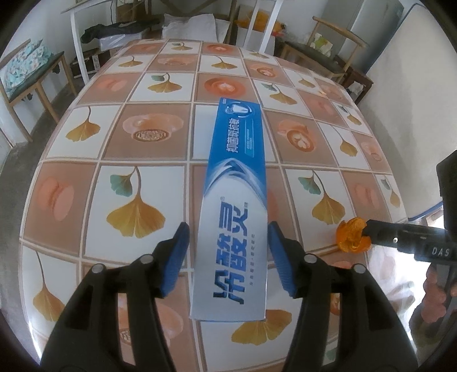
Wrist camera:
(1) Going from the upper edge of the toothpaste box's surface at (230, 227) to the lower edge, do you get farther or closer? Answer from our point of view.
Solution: Closer.
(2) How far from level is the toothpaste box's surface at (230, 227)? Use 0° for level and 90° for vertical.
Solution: 2°.
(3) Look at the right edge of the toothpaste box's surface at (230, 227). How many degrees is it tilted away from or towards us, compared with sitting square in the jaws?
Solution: 8° away.
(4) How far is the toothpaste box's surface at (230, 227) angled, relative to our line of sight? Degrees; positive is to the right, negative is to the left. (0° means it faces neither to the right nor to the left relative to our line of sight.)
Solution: 10
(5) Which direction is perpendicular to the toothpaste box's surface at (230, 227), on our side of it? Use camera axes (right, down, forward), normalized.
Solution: [0.16, -0.48, -0.86]
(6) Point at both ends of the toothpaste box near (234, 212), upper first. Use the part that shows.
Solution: (241, 99) and (225, 323)
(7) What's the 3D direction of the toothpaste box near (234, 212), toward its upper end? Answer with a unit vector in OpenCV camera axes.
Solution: [0.08, -0.86, 0.50]
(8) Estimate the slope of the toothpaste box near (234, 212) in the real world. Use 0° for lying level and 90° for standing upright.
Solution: 1°.
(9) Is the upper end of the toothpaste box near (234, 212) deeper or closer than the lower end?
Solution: Deeper.
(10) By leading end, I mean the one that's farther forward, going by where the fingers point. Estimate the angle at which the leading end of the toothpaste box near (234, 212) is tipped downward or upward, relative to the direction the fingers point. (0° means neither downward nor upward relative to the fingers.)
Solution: 44° up.
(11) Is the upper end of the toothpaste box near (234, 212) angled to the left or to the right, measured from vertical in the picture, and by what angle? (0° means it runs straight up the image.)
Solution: 4° right.
